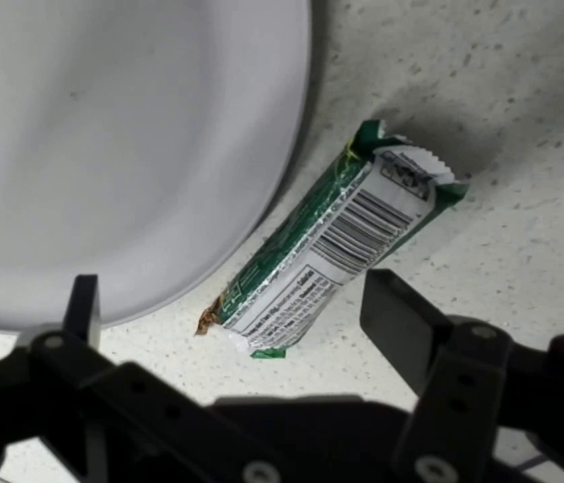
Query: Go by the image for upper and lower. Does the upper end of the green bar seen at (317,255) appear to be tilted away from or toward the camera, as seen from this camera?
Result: toward
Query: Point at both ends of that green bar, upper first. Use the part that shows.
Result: (418,143) and (226,356)
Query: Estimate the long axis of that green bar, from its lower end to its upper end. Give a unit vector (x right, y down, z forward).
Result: [0.57, -0.72, -0.40]
